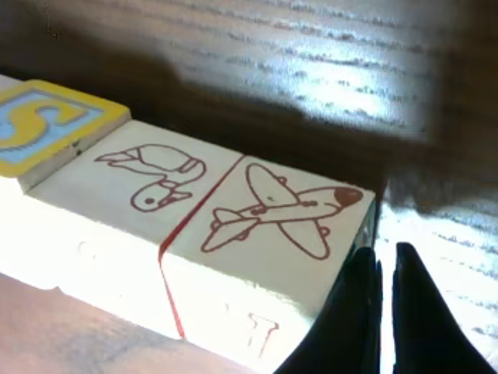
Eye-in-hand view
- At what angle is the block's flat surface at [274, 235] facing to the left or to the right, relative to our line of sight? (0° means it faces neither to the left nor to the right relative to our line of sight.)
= left by 3 deg
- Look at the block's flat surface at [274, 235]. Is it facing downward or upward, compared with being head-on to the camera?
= up
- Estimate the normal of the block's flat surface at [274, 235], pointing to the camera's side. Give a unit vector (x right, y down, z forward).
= (-0.07, -0.70, -0.71)
